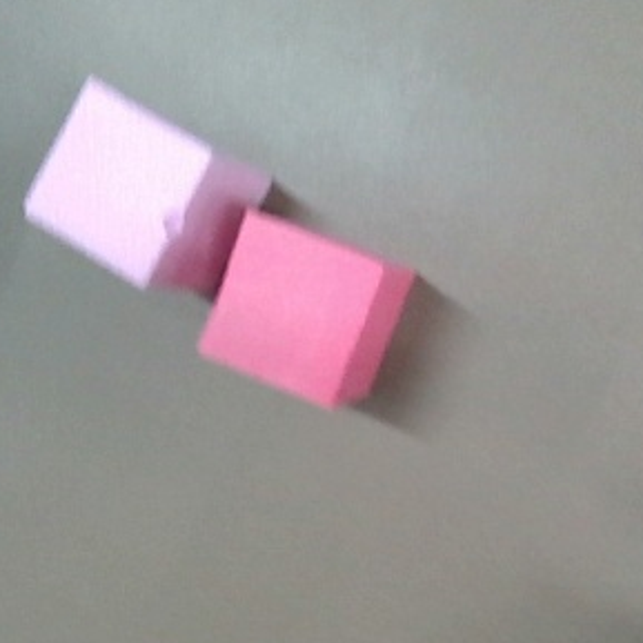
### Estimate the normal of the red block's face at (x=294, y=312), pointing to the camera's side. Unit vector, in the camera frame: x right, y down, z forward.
[-0.32, 0.00, -0.95]

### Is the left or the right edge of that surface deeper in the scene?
the left edge

